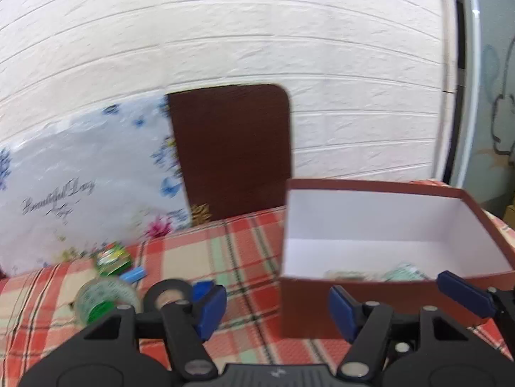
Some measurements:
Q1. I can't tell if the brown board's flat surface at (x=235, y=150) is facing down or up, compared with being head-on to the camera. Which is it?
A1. Down

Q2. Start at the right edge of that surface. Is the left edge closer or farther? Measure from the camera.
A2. Closer

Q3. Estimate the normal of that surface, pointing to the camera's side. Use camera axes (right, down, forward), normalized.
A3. (0.29, 0.35, -0.89)

